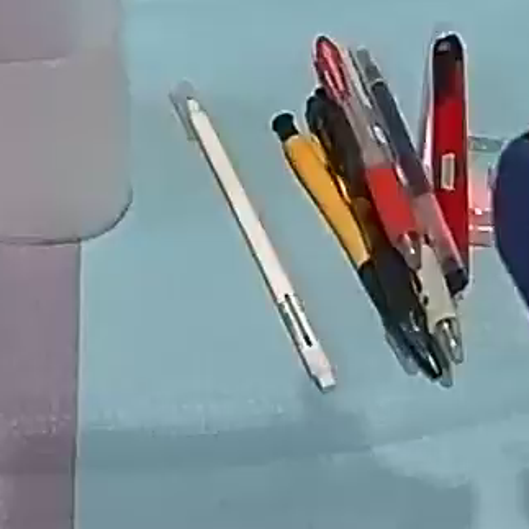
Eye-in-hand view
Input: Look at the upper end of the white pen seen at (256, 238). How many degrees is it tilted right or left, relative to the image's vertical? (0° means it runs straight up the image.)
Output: Left by 26 degrees
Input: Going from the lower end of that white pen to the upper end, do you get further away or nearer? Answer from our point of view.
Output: Further away
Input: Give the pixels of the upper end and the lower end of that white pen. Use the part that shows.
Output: (182, 85) and (330, 389)
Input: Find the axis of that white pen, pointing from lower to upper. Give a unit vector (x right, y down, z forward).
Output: x=-0.37, y=-0.78, z=0.50
